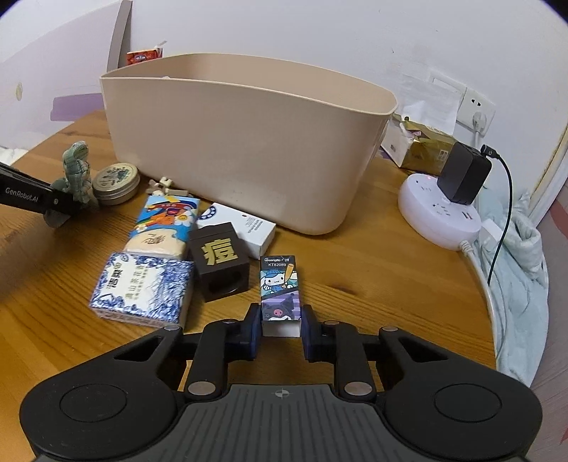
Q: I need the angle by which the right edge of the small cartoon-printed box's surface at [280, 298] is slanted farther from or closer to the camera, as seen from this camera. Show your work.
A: Normal (right, down, forward): (0.06, -0.76, -0.64)
Result: 3 degrees farther
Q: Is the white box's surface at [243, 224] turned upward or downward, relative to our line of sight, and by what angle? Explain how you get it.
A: Normal (right, down, forward): (0.14, -0.73, -0.67)
Result: 48 degrees up
